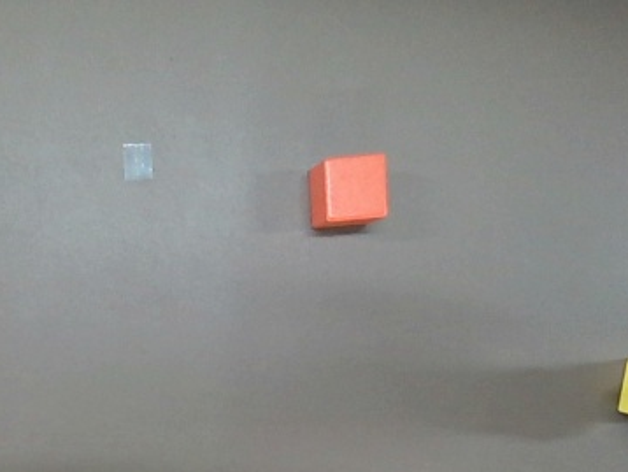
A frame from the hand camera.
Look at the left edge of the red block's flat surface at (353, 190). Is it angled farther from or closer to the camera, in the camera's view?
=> Closer to the camera.
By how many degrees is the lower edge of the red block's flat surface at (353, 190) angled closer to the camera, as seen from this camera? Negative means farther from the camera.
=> 9
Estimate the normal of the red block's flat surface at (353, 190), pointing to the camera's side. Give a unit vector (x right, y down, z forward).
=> (0.24, -0.09, -0.97)
